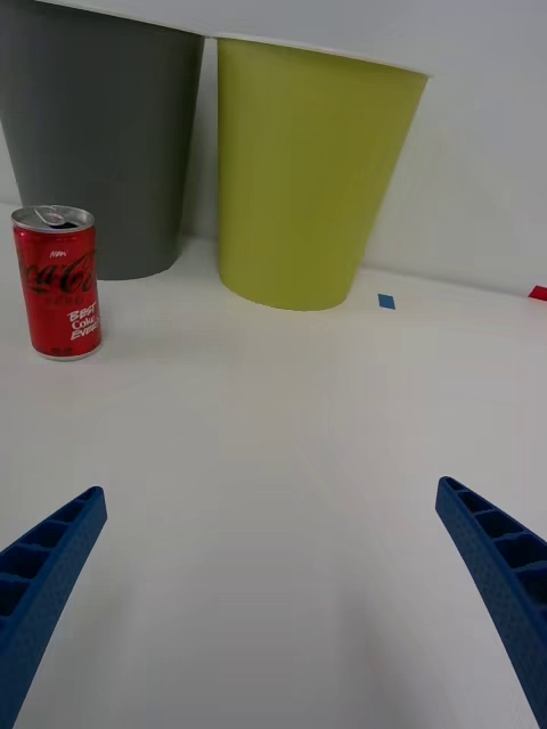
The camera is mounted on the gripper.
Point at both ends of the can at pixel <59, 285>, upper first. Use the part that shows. <51, 205> and <66, 360>
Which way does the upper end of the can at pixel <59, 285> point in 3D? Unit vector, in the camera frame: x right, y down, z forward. (0.16, -0.83, -0.54)
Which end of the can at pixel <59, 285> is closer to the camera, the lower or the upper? Upper
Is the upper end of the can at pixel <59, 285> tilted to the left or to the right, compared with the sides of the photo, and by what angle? 6° left
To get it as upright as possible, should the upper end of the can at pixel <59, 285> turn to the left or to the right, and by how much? Turn it 1° left
